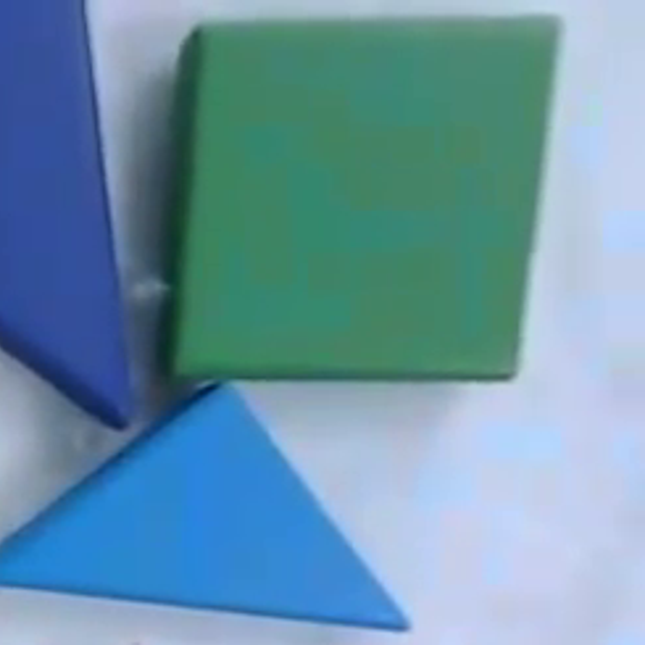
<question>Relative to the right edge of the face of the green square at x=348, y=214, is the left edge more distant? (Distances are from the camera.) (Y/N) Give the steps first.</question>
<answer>Normal (right, down, forward): x=0.29, y=-0.05, z=-0.96
Result: N</answer>
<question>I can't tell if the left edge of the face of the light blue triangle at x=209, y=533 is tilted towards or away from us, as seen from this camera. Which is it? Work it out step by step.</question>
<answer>Normal (right, down, forward): x=0.31, y=-0.07, z=-0.95
Result: Towards us.</answer>
